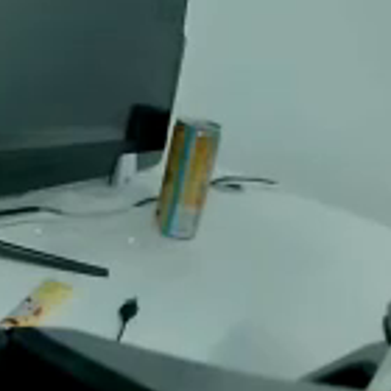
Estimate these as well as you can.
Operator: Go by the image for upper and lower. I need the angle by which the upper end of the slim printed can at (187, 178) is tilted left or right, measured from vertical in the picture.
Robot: 14 degrees right
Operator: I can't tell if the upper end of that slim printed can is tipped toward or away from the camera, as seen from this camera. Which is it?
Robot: Toward
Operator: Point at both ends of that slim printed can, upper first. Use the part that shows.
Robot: (200, 120) and (172, 237)
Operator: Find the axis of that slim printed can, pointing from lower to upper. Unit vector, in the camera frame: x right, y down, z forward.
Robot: x=0.24, y=-0.92, z=-0.31
